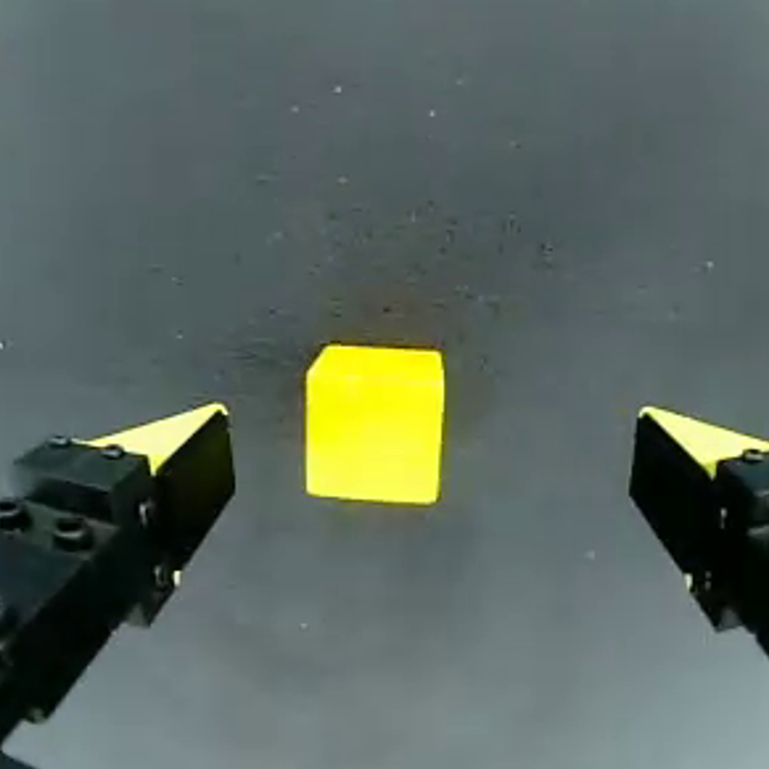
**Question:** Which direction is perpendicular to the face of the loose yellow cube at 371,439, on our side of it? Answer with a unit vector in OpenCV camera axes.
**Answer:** [-0.02, 0.21, -0.98]

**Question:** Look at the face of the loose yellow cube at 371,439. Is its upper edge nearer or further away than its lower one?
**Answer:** nearer

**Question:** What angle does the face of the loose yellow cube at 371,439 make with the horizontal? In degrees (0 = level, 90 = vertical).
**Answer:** 4 deg

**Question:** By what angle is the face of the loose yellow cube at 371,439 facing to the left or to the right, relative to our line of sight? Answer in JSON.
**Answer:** {"direction": "left", "degrees": 2}

